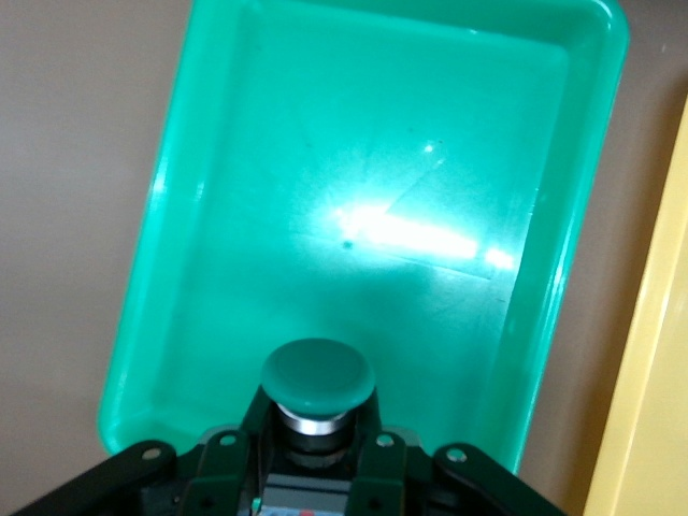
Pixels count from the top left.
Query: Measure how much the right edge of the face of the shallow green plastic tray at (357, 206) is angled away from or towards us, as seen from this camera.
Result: 5° towards
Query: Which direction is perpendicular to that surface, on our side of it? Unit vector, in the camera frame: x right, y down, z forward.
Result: x=-0.13, y=0.00, z=-0.99
